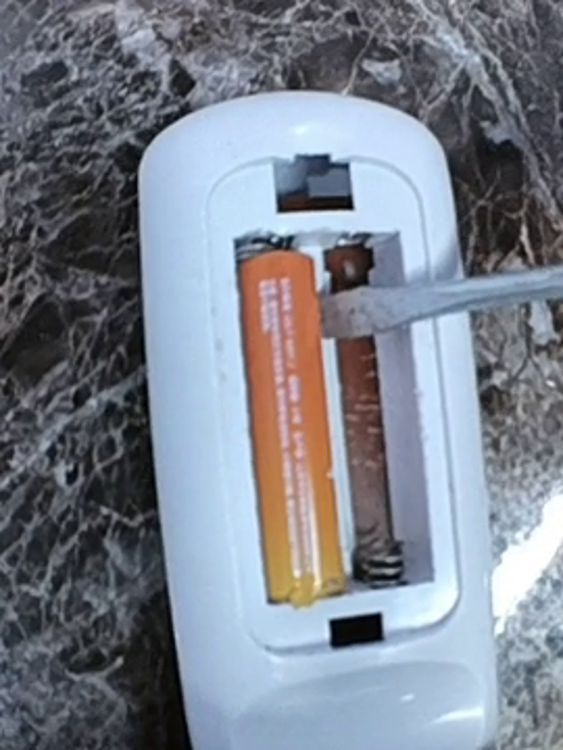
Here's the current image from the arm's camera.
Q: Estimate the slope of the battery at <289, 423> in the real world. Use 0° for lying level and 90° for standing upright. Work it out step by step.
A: Ends: upper <276, 240>; lower <304, 605>
Axis, lower to upper (right, down, forward): x=-0.07, y=-0.99, z=0.11
Up: x=0.13, y=-0.12, z=-0.98
Result: 0 deg
